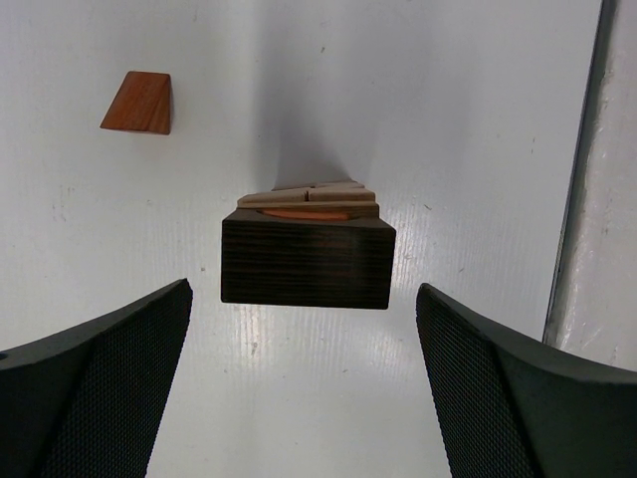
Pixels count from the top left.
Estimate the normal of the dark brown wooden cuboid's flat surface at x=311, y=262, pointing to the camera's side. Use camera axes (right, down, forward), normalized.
x=0.05, y=0.19, z=-0.98
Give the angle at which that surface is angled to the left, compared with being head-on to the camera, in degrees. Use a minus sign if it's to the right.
-2
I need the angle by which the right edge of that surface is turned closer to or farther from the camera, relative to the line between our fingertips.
3 degrees farther
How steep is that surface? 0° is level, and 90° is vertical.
1 degree
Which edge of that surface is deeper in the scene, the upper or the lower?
lower
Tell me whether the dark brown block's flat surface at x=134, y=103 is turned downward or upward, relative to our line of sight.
up
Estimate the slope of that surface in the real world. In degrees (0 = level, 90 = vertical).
45 degrees
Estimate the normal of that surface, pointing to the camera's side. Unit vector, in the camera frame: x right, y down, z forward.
x=0.10, y=-0.55, z=-0.83
